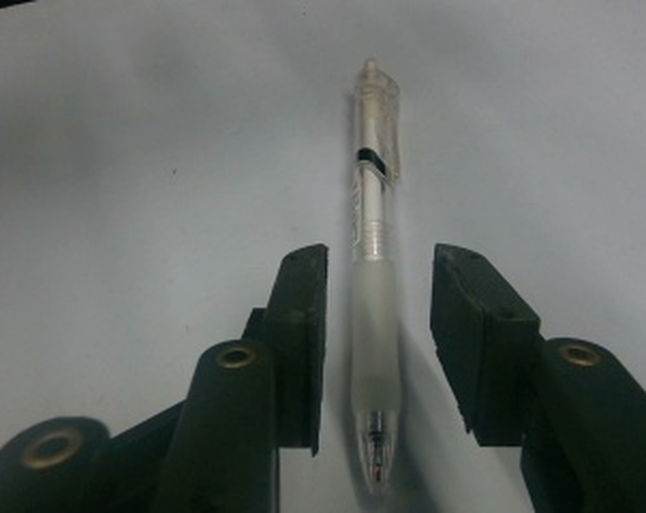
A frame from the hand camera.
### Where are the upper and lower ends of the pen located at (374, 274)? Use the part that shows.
(376, 60) and (372, 494)

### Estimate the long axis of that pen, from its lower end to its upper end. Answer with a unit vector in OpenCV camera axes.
x=0.07, y=-0.83, z=0.56

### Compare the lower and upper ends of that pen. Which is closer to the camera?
The lower end.

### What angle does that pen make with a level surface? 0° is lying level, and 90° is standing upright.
1 degree.

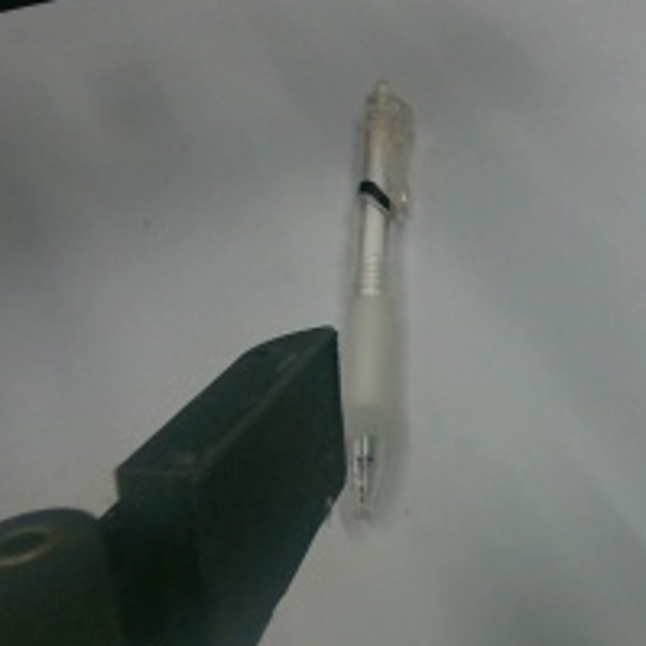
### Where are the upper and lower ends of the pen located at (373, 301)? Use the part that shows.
(387, 83) and (361, 517)

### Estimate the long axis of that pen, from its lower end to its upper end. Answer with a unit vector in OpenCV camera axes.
x=0.09, y=-0.80, z=0.59

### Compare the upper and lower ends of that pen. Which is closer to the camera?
The lower end.

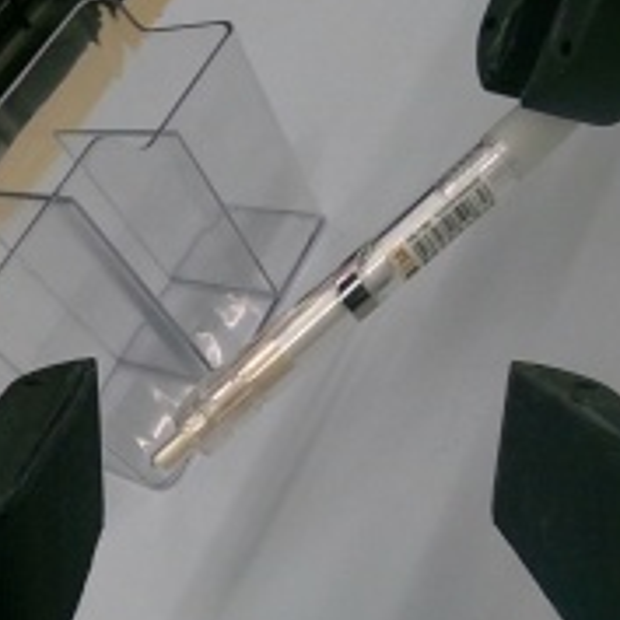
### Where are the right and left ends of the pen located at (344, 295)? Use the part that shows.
(560, 110) and (153, 461)

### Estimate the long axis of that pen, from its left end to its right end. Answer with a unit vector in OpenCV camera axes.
x=0.76, y=-0.65, z=-0.02

